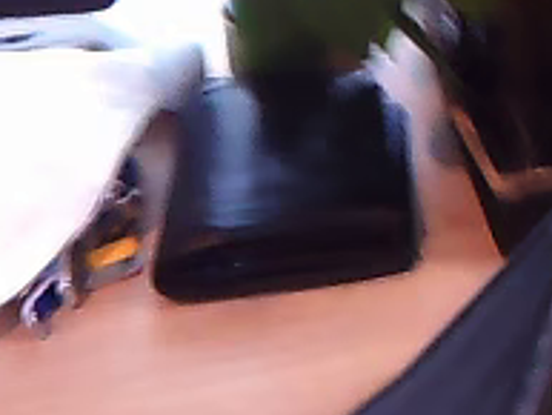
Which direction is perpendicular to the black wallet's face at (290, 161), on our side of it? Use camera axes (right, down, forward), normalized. x=-0.08, y=-0.77, z=-0.64
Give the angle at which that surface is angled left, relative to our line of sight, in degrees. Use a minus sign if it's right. 7
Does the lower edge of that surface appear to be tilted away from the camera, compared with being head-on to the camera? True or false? False.
